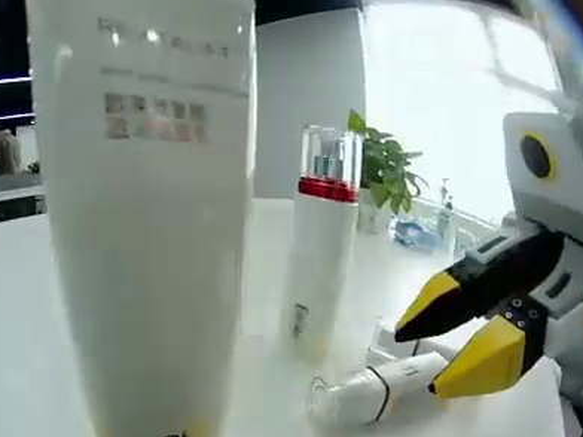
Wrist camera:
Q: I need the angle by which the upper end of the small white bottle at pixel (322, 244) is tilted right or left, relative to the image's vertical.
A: 7 degrees right
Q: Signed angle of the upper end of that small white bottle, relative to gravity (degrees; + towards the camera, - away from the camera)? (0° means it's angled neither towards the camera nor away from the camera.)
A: -3
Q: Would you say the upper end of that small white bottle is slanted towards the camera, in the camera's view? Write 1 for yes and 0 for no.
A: 1
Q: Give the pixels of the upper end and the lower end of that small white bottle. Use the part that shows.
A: (330, 128) and (300, 359)
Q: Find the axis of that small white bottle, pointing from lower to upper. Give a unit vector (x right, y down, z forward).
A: [0.11, -0.99, -0.10]
